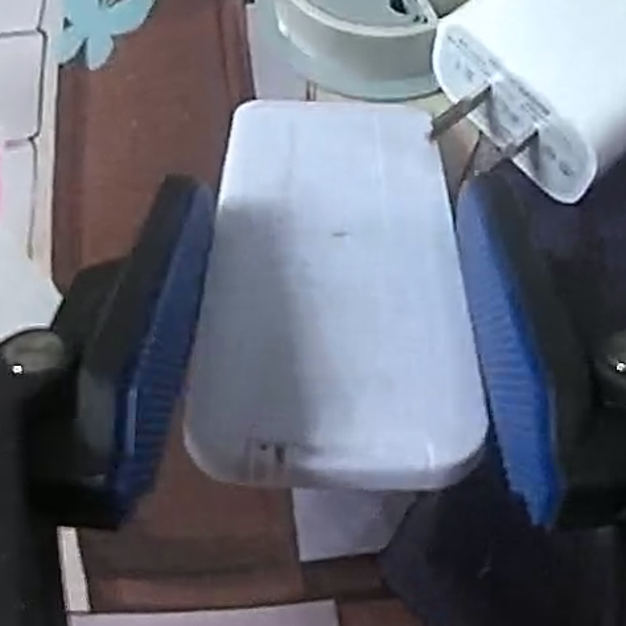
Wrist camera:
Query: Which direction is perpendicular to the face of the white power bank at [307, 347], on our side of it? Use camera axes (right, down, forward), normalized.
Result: [-0.01, -0.50, -0.87]
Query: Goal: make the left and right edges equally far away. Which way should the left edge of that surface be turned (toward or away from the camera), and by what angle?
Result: Turn it 1 deg toward the camera.
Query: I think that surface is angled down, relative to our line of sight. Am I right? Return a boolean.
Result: False
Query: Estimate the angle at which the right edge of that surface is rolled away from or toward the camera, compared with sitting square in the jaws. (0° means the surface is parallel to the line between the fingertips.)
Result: 0 deg.
